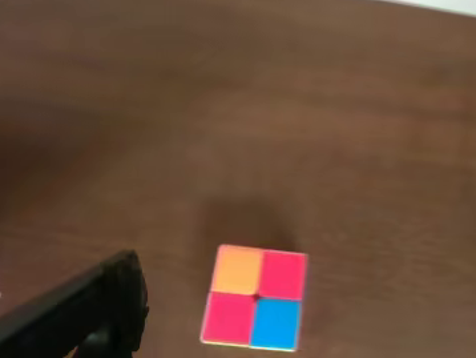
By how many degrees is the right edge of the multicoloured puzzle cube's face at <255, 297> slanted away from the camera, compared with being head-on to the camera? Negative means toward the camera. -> -4
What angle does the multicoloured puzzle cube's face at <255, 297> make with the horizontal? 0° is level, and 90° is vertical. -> 0 degrees.
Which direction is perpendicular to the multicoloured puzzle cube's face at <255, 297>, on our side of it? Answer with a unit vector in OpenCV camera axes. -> x=-0.11, y=-0.29, z=-0.95
